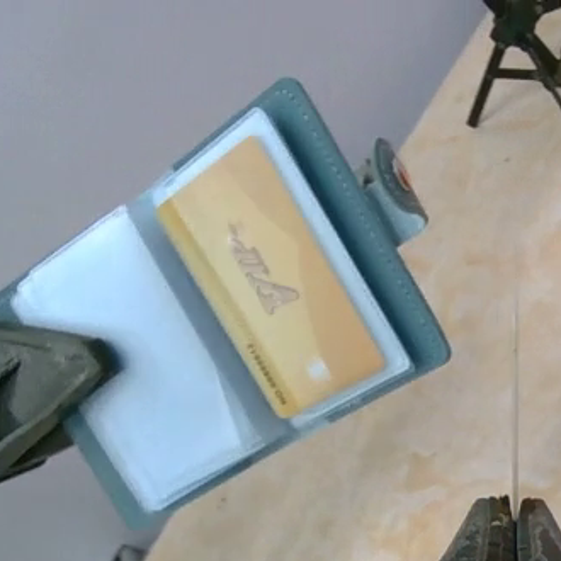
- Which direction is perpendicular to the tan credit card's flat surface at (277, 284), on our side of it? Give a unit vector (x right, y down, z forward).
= (-0.54, 0.19, -0.82)
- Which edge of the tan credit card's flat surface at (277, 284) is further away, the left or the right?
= Left
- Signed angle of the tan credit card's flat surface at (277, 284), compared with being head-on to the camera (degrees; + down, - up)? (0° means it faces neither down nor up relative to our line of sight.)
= 14
